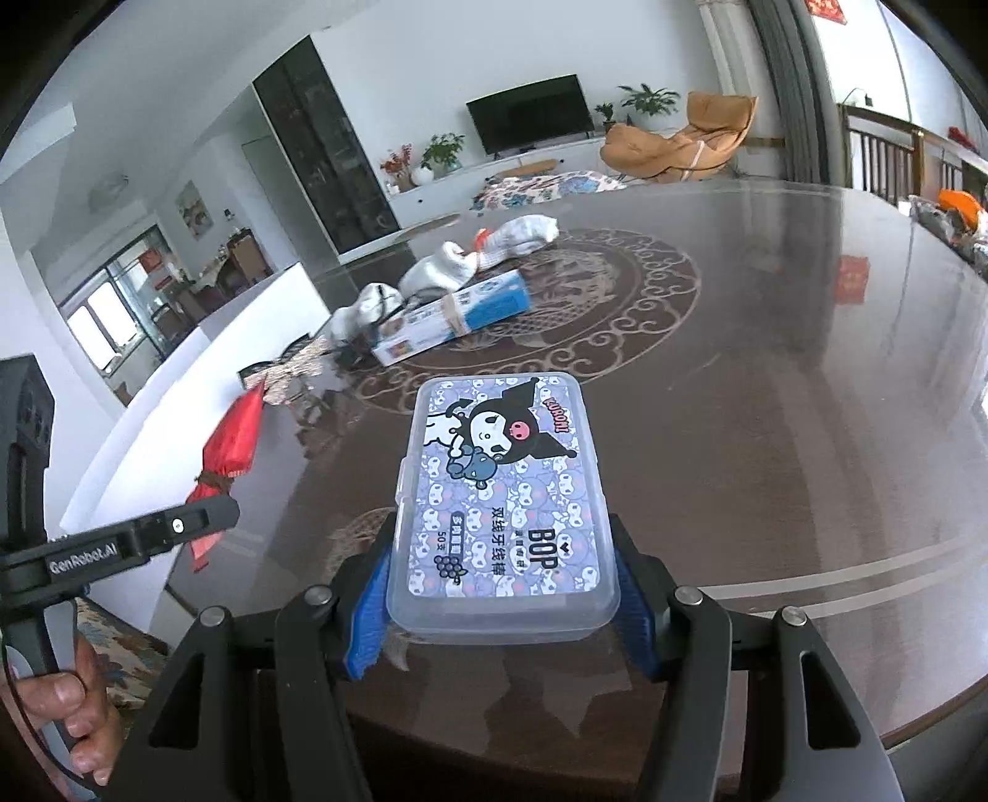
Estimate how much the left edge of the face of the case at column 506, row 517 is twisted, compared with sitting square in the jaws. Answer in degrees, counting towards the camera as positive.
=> -4
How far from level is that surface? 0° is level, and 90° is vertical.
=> 16 degrees
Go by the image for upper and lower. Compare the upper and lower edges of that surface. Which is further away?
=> Upper
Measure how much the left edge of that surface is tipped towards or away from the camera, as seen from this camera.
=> Away by 3 degrees
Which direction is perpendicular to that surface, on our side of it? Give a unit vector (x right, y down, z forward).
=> [-0.08, -0.66, -0.75]
